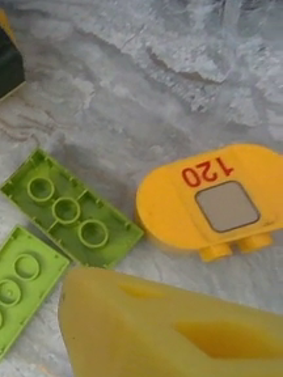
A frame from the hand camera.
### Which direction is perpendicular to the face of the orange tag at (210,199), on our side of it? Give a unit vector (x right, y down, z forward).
x=0.03, y=-0.21, z=-0.98

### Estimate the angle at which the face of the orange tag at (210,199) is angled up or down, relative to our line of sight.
11° up

